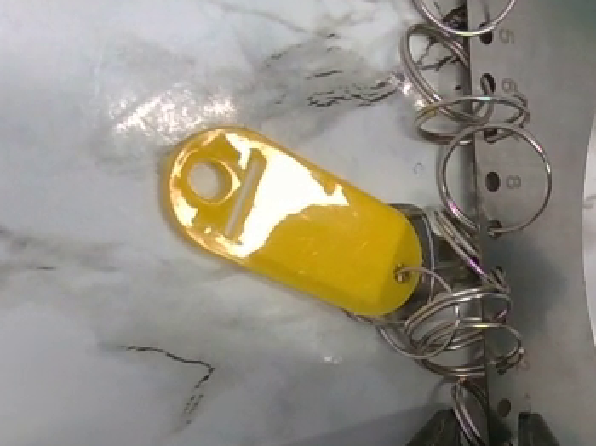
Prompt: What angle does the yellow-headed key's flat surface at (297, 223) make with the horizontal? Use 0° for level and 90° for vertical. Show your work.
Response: Normal (right, down, forward): [0.35, -0.05, -0.93]
Up: [0.41, 0.01, -0.91]
Result: 5°.

